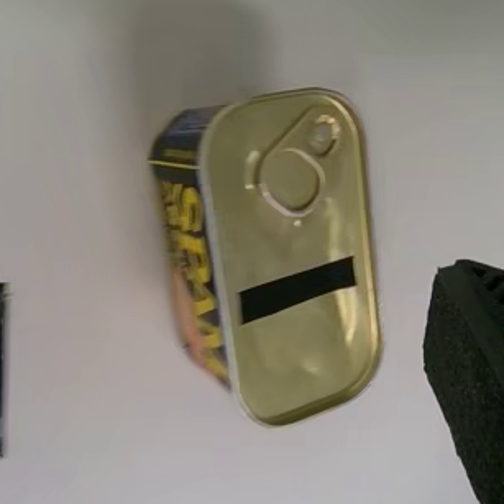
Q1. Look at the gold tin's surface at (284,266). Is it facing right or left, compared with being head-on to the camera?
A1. Right.

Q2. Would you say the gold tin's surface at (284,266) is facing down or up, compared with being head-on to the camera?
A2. Down.

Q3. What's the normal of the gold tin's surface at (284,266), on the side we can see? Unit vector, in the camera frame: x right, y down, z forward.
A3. (0.45, 0.21, -0.87)

